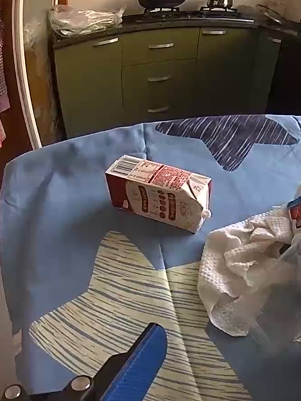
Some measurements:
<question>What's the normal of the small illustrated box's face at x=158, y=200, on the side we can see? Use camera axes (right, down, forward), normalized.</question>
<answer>(-0.46, 0.64, -0.61)</answer>
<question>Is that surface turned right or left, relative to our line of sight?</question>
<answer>left</answer>
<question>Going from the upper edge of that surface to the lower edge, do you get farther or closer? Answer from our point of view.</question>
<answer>farther</answer>
